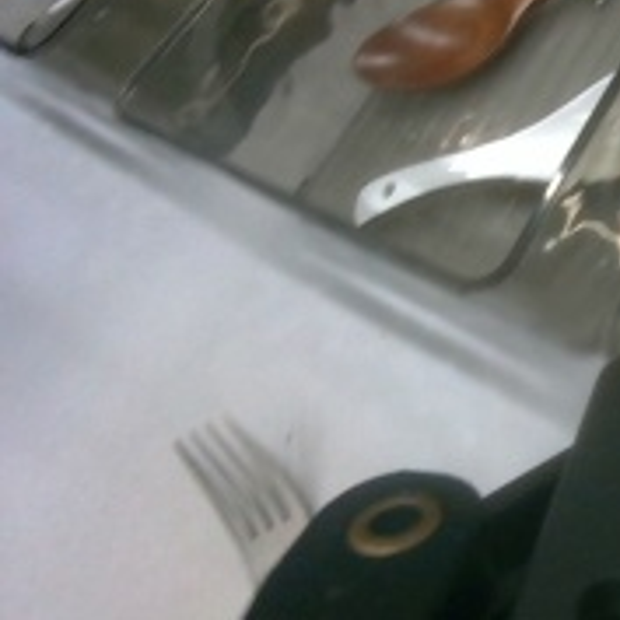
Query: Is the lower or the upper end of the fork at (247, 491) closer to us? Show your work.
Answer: Ends: upper (201, 426); lower (293, 556)
Axis, lower to upper (right, down, forward): [-0.47, -0.61, 0.64]
Result: the lower end
